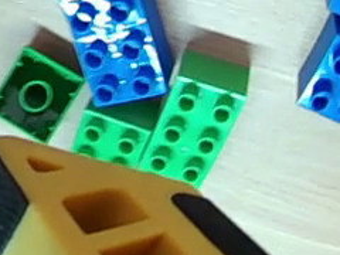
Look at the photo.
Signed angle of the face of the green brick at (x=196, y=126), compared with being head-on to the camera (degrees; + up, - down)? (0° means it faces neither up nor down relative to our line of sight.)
-36
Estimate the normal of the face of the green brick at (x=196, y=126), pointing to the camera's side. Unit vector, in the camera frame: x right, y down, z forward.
x=-0.20, y=0.57, z=-0.80
